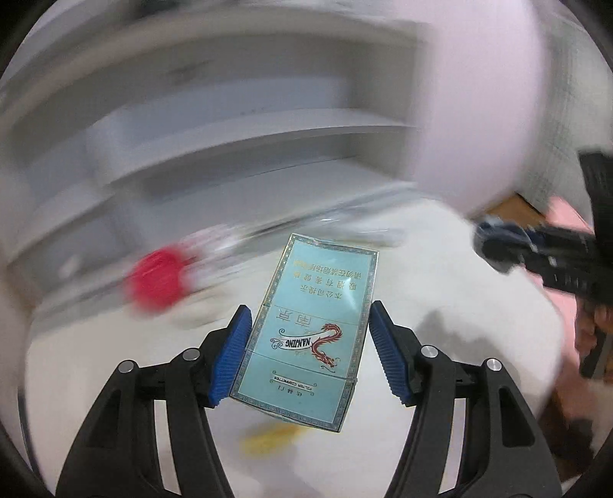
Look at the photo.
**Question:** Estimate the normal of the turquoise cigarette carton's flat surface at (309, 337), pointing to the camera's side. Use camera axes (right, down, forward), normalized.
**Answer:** [-0.04, -0.64, -0.77]

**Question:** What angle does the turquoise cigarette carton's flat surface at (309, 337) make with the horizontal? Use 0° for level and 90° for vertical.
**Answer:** 8°

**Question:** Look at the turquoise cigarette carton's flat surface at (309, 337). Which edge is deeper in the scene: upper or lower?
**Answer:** Upper

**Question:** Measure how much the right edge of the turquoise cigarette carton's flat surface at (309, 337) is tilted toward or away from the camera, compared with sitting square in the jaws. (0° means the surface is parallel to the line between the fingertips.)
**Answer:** Toward by 3°

